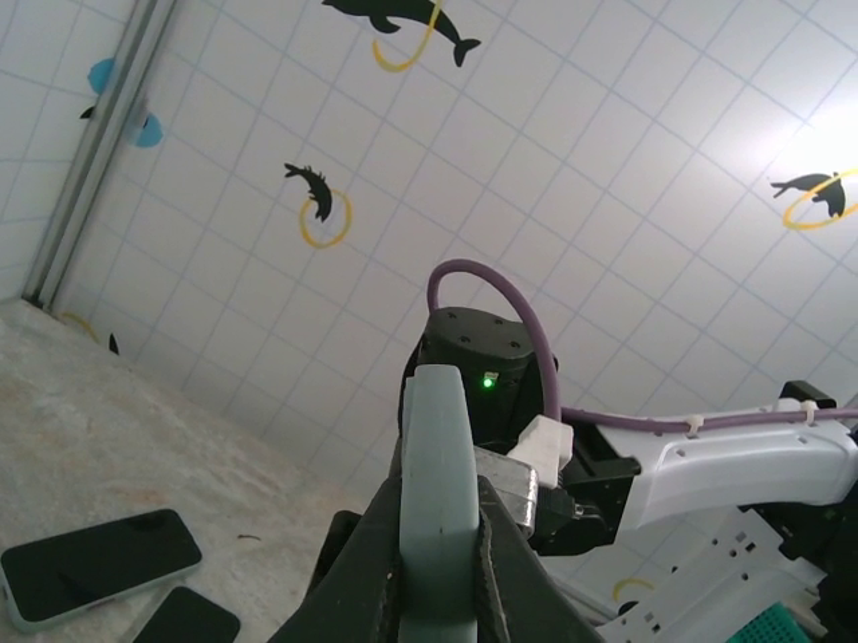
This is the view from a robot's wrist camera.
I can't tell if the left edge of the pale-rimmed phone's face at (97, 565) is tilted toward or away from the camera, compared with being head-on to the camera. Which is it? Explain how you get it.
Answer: Normal (right, down, forward): (0.53, -0.80, -0.28)
Result: Toward
